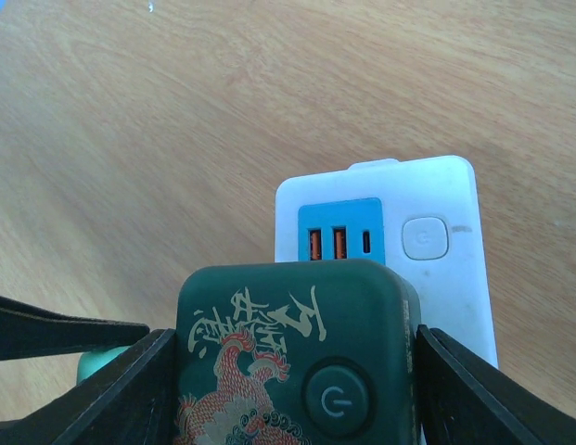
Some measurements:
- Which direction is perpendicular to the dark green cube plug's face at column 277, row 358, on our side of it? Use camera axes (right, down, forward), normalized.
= (-0.37, -0.19, -0.91)
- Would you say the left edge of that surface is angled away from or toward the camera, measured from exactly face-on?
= Away
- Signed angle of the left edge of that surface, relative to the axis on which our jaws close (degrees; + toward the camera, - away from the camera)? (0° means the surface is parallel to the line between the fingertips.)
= -20
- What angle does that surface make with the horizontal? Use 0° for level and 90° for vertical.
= 3°
